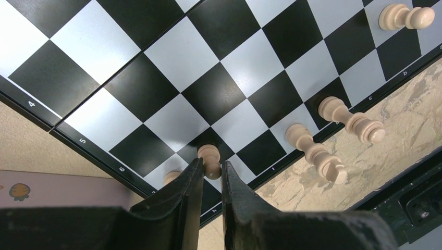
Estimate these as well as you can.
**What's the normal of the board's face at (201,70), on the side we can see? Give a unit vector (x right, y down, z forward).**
x=0.21, y=0.44, z=-0.87

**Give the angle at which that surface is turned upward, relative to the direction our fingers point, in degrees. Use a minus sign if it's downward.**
21

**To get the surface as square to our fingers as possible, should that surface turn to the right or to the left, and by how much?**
Turn it 13 degrees left.

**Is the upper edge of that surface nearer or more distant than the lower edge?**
Nearer.

